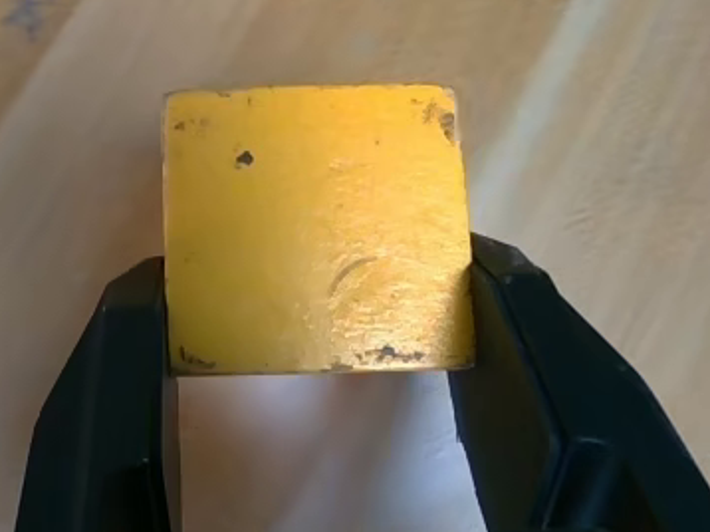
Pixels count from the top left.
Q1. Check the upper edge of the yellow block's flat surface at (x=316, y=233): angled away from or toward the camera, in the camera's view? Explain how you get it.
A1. Normal (right, down, forward): (0.16, -0.10, -0.98)
Result: away

